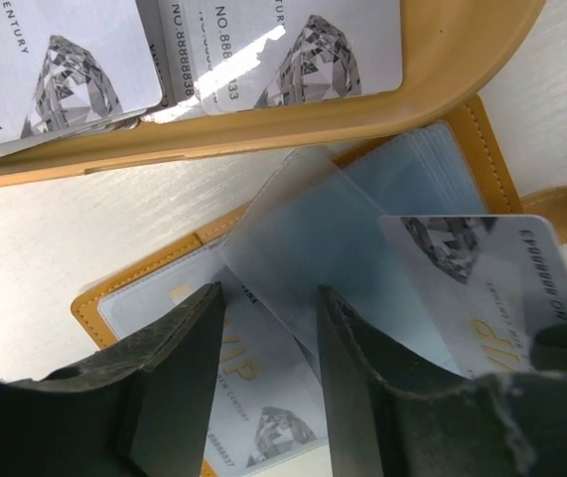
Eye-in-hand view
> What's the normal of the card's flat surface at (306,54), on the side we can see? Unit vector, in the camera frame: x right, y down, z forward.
x=-0.05, y=0.35, z=-0.94
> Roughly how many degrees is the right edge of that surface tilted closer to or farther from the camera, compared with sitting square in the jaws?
closer to the camera by 2°
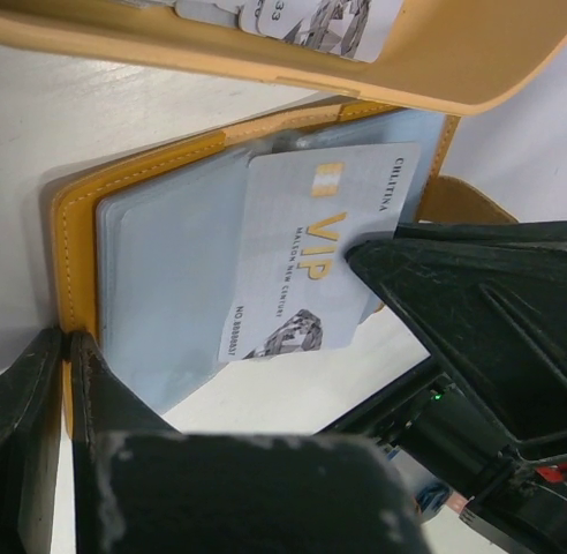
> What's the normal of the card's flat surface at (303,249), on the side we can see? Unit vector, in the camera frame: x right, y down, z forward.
x=0.51, y=0.56, z=-0.65
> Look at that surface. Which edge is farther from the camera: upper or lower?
the lower edge
